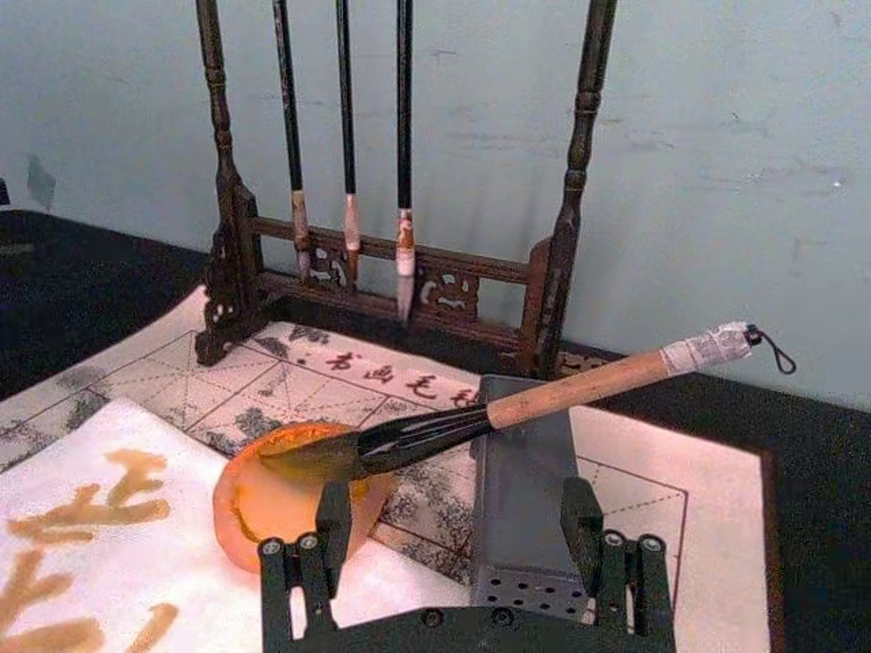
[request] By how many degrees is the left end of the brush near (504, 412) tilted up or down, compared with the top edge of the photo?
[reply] 17 deg down
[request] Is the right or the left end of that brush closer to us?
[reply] the right end
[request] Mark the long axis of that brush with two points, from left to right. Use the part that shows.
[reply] (265, 482) and (761, 335)
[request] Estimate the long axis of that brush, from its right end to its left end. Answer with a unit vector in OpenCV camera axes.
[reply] [-0.86, 0.33, 0.38]
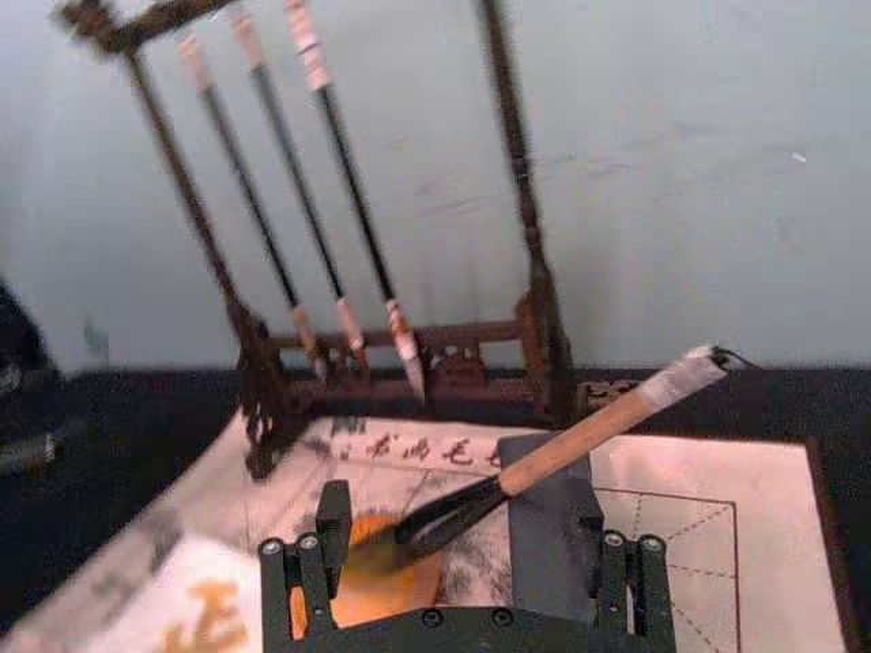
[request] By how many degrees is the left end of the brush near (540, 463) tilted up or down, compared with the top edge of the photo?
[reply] 31 deg down
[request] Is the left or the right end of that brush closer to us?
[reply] the right end
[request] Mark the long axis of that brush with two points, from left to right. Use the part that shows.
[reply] (352, 574) and (732, 347)
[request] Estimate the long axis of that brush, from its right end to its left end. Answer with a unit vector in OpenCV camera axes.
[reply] [-0.68, 0.58, 0.45]
